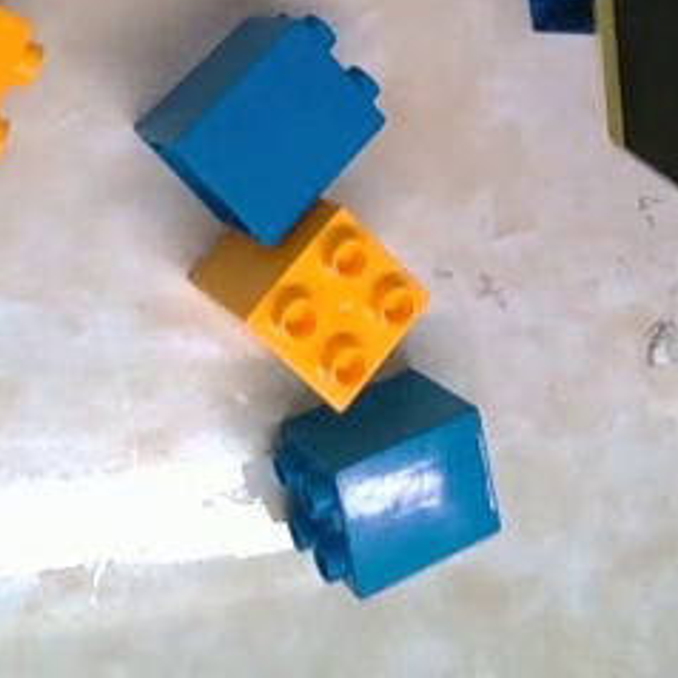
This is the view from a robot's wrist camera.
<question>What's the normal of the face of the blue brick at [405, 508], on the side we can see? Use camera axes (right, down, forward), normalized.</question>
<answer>[0.42, 0.28, -0.86]</answer>
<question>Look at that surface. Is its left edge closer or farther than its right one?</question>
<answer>closer</answer>
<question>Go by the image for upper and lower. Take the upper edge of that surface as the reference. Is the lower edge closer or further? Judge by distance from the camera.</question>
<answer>further</answer>
